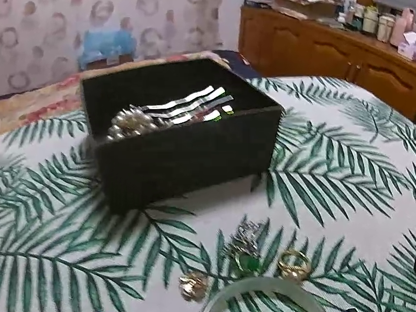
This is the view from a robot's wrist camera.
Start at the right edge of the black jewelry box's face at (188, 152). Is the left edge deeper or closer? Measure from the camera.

closer

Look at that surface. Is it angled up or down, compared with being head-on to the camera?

down

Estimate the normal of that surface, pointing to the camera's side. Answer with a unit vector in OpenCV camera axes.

(0.41, 0.55, -0.73)

